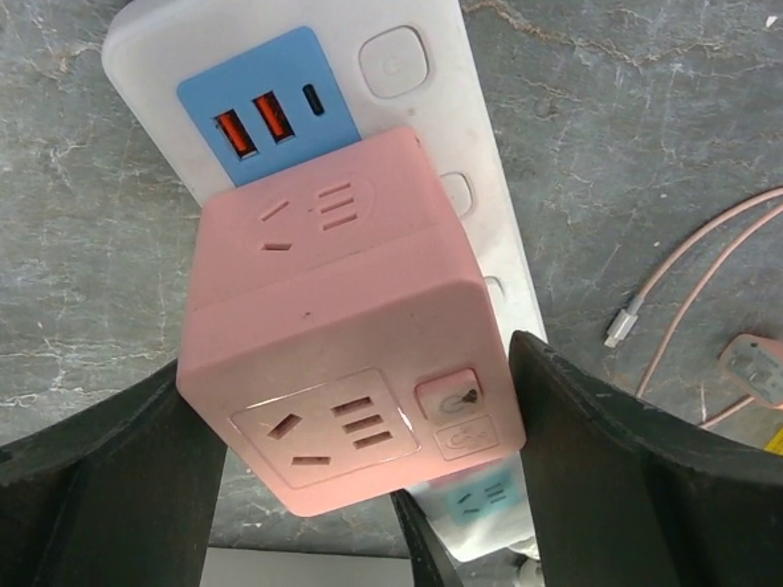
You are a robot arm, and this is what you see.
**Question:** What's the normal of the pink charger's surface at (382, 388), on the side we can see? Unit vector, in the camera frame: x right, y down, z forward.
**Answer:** [0.16, 0.62, -0.77]

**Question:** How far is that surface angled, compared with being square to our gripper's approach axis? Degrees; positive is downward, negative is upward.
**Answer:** -14

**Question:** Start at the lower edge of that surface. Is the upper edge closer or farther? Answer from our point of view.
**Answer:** closer

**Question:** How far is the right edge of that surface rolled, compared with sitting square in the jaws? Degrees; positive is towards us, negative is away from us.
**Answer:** -8

